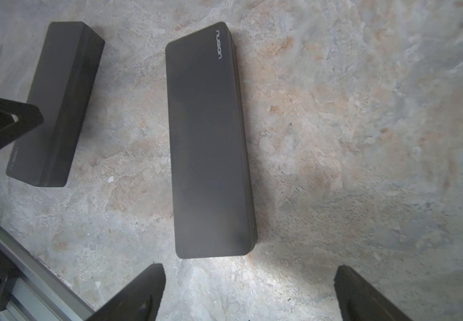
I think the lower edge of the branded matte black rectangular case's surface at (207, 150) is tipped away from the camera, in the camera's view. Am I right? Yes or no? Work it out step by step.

Normal (right, down, forward): [-0.35, -0.14, -0.93]
Result: No.

